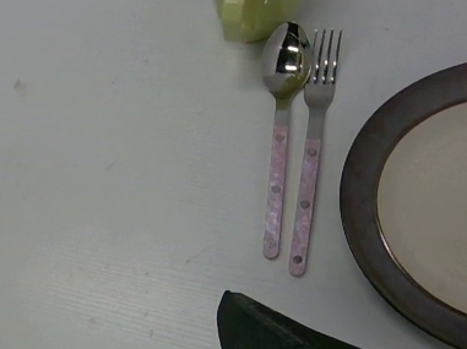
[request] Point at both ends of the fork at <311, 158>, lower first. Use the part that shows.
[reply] <295, 276> and <328, 29>
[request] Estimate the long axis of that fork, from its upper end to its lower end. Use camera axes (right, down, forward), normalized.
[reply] [-0.14, 0.90, -0.41]
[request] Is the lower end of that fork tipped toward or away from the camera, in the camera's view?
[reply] toward
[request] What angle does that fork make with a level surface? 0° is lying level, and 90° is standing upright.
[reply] 1 degree
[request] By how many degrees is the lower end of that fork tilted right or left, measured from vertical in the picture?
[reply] 8 degrees left
